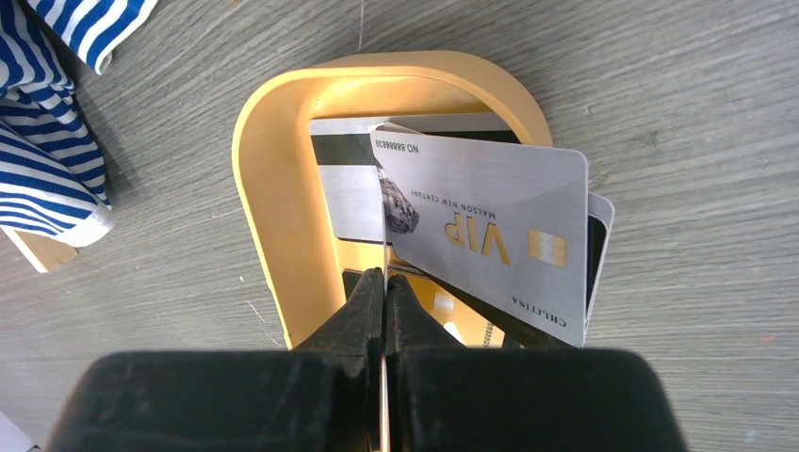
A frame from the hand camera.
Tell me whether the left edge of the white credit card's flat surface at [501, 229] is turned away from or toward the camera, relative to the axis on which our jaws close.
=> Away.
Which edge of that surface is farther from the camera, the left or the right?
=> Left.
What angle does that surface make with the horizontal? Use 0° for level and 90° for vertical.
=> 31 deg.
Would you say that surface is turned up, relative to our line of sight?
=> Nope.
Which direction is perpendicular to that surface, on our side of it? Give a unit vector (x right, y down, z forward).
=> (-0.79, 0.33, -0.52)
